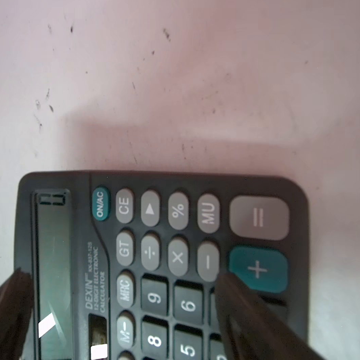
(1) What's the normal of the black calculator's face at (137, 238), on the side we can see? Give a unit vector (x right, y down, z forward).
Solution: [-0.14, 0.07, -0.99]
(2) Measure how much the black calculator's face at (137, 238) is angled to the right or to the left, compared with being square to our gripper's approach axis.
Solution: 23° to the left
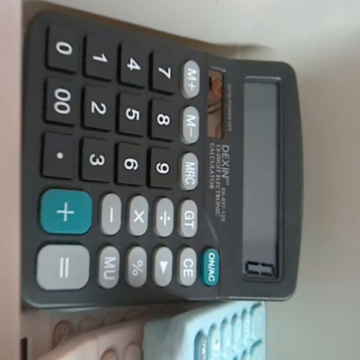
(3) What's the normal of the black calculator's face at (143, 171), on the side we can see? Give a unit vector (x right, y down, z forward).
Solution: [0.61, -0.07, -0.79]
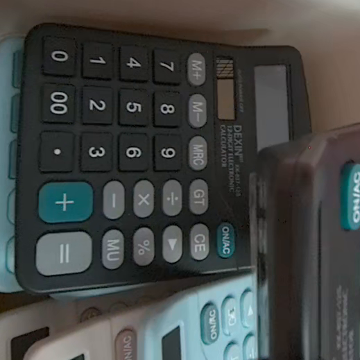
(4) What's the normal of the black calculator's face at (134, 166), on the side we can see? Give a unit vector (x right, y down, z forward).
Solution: [0.29, -0.06, -0.96]
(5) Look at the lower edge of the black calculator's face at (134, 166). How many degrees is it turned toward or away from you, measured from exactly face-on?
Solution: 5° toward me
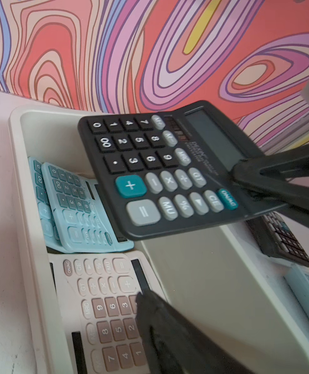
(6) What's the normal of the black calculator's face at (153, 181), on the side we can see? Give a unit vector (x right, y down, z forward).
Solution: [0.48, -0.52, -0.70]
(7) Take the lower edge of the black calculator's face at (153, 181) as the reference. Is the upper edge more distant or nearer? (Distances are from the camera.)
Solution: more distant
